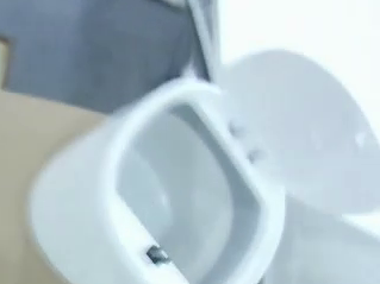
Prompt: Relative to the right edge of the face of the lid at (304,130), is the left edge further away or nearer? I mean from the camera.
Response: further away

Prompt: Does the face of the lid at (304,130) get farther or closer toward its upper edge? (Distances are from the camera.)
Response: closer

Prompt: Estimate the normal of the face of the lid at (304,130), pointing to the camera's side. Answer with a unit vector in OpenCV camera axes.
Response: [-0.68, 0.62, -0.39]

